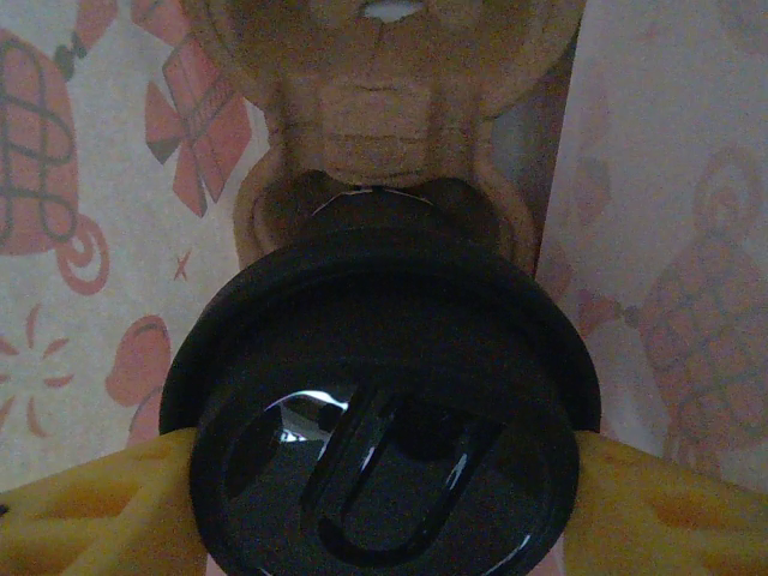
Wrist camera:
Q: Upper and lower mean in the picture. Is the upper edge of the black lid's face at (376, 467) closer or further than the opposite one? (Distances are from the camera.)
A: Closer.
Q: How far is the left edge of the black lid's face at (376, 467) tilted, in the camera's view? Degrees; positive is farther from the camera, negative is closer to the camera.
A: -1
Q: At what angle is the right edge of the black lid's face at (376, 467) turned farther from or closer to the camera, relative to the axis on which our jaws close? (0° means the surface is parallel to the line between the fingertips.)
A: 2 deg farther from the camera.
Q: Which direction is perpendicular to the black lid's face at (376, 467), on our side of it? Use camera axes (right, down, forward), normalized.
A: (0.02, 0.41, -0.91)
